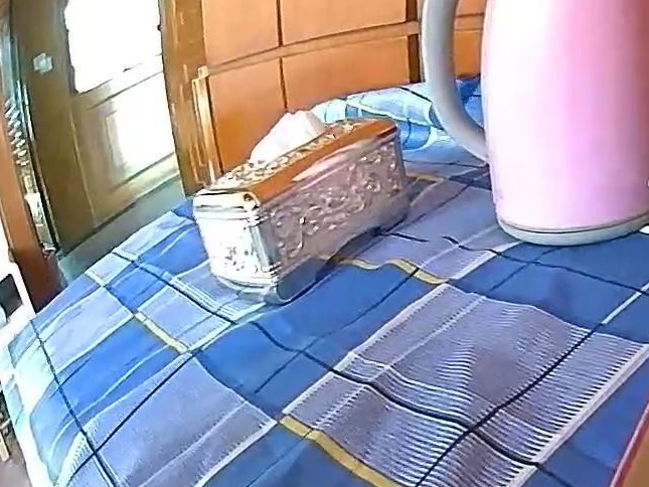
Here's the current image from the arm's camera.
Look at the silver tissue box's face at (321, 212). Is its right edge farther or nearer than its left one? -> Farther
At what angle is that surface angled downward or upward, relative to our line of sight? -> Downward by 4 deg
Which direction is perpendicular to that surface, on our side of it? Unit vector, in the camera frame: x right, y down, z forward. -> x=0.60, y=0.08, z=-0.80
